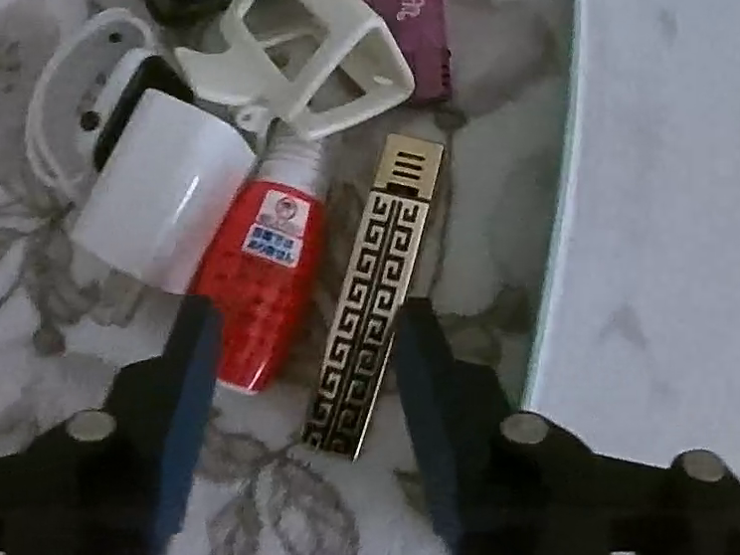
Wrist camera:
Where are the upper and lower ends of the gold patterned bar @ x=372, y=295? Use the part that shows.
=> x=413, y=137 and x=327, y=452
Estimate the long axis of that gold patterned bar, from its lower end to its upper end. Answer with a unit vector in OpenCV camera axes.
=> (0.25, -0.96, 0.13)
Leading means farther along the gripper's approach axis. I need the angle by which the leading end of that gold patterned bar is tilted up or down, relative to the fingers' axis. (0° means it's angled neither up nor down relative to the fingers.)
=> 57 deg up.
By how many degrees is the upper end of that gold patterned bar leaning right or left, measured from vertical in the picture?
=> 15 deg right.
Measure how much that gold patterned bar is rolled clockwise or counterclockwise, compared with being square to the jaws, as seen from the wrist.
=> 19 deg clockwise.
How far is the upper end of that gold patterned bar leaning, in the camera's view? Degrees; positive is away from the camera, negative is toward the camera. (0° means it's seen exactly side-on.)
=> 6
